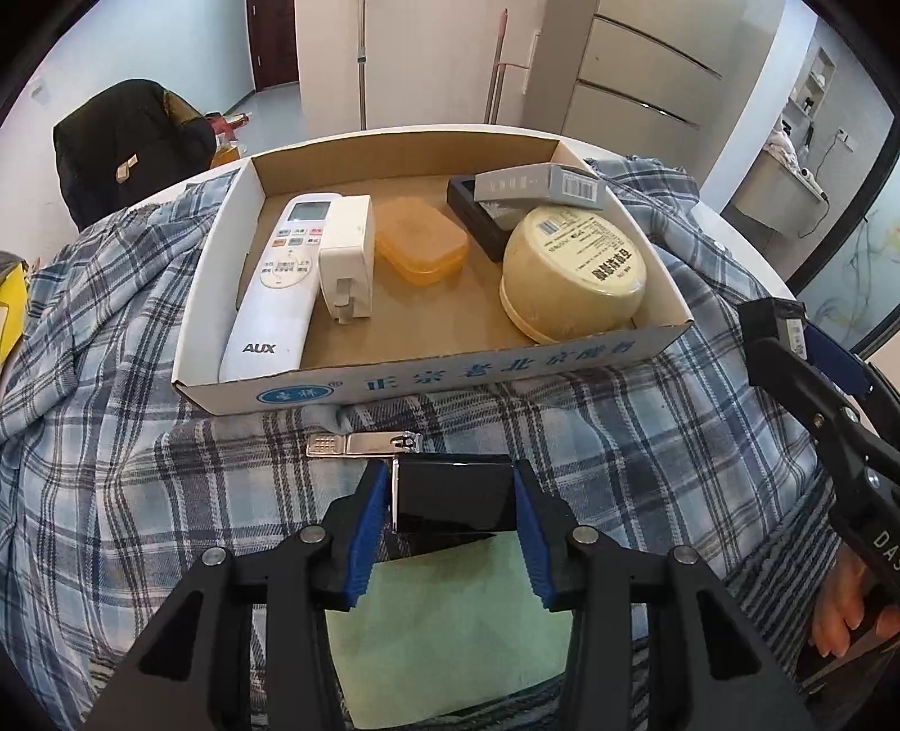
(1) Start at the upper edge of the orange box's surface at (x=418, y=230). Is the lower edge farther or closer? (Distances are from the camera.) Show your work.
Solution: Normal (right, down, forward): [0.12, -0.43, -0.89]
Result: Closer
